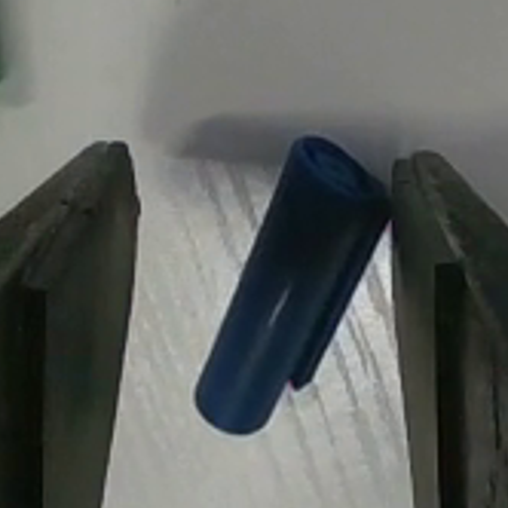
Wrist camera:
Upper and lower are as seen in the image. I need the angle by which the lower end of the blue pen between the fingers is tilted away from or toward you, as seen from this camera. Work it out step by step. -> Ends: lower (222, 430); upper (359, 155)
Axis, upper to lower (right, down, forward): (-0.39, 0.80, 0.46)
Result: Away by 28°.
